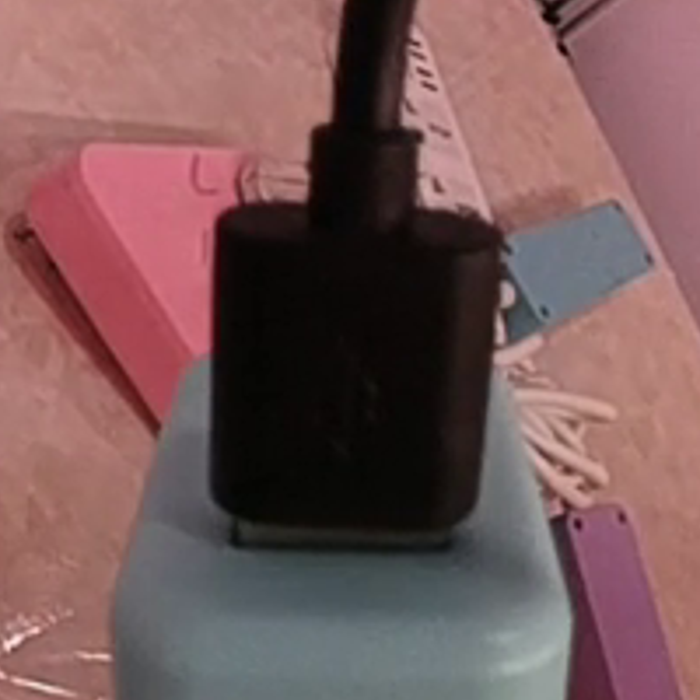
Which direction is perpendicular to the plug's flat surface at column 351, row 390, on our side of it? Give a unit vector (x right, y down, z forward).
x=-0.01, y=0.26, z=-0.96
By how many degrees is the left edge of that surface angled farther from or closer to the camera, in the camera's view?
0 degrees.
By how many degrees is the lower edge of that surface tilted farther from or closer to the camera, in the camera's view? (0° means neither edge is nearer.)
17 degrees farther from the camera.
